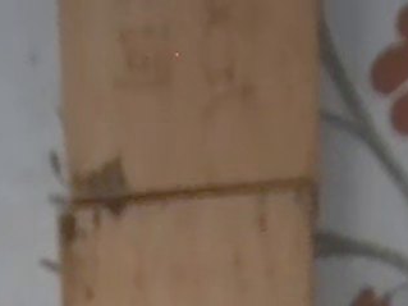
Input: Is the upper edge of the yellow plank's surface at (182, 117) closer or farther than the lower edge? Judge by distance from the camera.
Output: farther
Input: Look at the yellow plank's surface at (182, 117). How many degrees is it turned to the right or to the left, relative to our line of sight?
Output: 5° left
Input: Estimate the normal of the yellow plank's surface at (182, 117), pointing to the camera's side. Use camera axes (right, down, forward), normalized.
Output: (-0.05, -0.46, -0.89)
